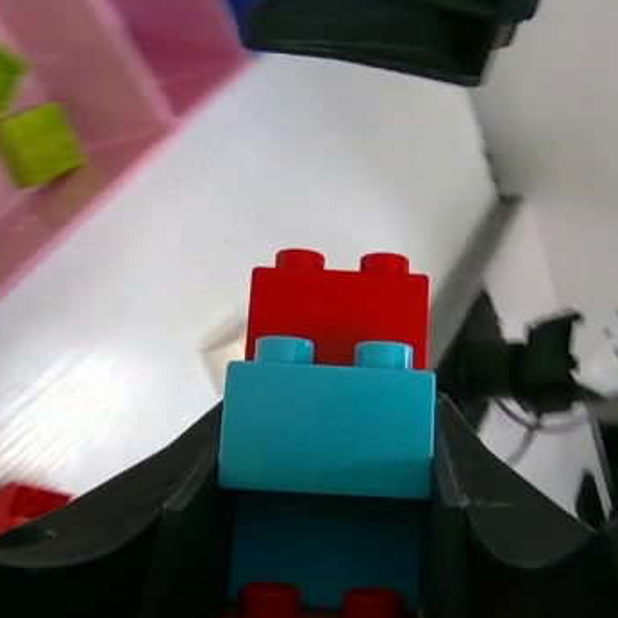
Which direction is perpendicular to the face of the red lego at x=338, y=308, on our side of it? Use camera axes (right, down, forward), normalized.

(-0.03, -0.26, -0.97)

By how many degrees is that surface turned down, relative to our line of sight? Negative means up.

-15

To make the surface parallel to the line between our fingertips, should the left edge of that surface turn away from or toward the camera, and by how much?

turn it away from the camera by 2 degrees

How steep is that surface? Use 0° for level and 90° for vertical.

54 degrees

